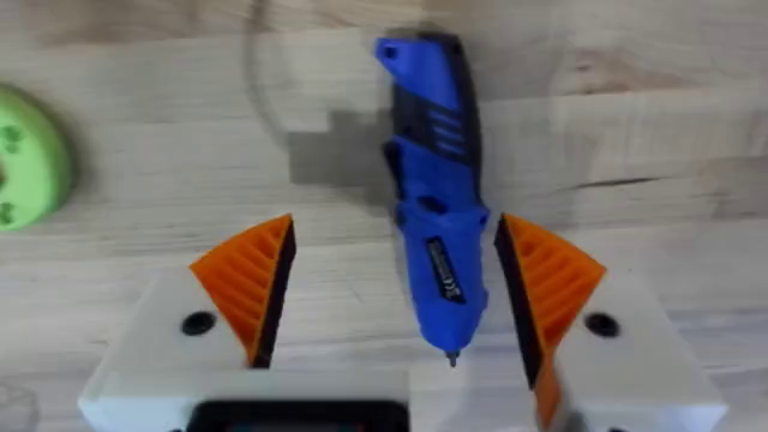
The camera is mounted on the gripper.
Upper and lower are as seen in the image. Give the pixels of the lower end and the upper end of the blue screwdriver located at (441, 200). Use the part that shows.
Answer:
(449, 366) and (432, 32)
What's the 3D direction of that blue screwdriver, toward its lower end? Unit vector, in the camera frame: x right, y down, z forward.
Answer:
x=0.10, y=0.92, z=0.38
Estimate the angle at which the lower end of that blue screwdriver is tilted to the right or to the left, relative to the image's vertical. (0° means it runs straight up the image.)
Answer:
3° right
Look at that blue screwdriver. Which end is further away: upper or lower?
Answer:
lower
